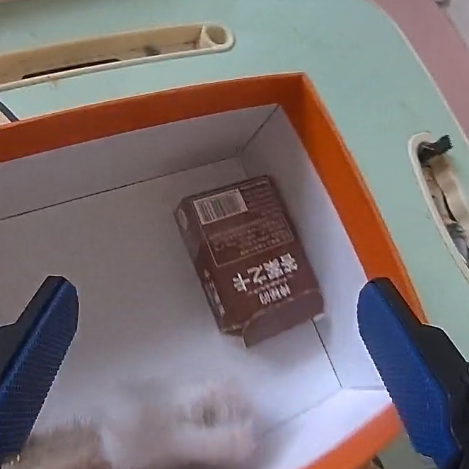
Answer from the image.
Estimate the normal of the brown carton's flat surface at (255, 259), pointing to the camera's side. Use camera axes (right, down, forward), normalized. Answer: x=0.21, y=-0.26, z=-0.94
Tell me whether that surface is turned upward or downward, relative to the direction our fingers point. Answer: upward
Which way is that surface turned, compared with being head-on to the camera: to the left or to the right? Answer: to the right
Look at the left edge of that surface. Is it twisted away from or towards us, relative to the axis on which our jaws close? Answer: towards us
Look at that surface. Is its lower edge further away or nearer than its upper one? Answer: nearer
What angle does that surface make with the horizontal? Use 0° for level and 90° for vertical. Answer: 9 degrees
